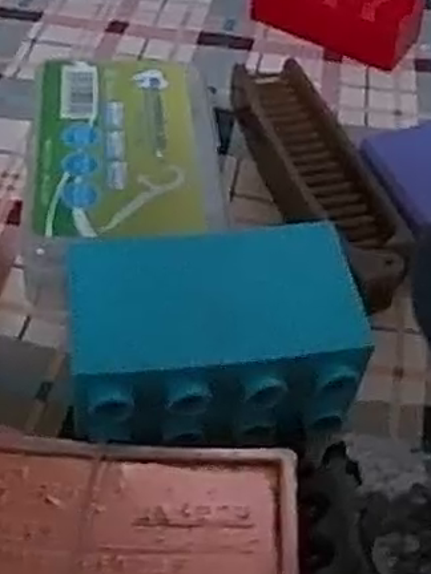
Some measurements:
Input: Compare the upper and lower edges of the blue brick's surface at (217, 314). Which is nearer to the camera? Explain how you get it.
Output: Normal (right, down, forward): [0.09, -0.62, -0.78]
Result: The lower edge
